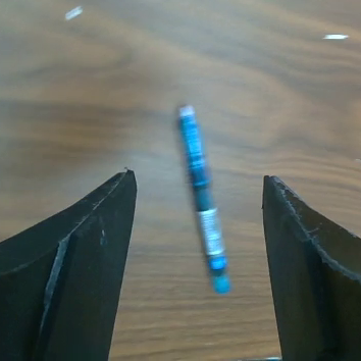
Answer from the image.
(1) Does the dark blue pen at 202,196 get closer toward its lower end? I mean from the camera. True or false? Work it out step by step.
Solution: Ends: lower 222,294; upper 184,105
Axis, upper to lower (right, down, forward): x=0.20, y=0.90, z=0.39
Result: False
